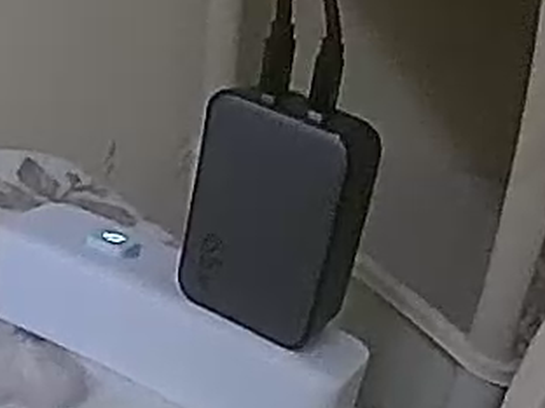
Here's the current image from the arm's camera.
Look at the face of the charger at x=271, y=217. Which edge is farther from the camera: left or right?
left
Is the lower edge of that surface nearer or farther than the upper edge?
farther
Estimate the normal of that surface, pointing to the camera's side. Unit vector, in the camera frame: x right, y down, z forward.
x=-0.24, y=0.24, z=-0.94
